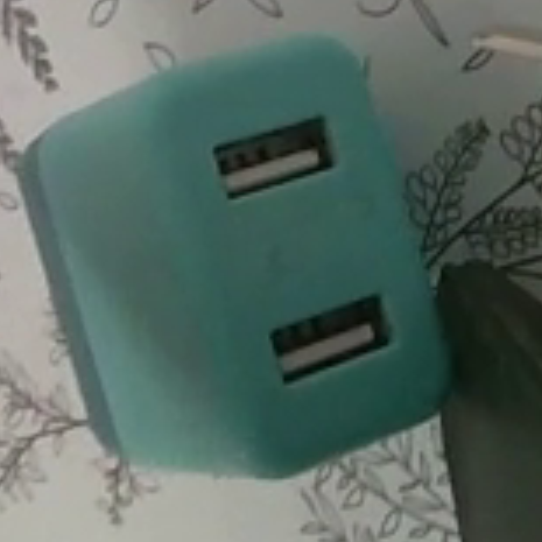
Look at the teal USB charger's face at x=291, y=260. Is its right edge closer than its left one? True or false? false
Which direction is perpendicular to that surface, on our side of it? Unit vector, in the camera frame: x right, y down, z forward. x=0.27, y=0.02, z=-0.96
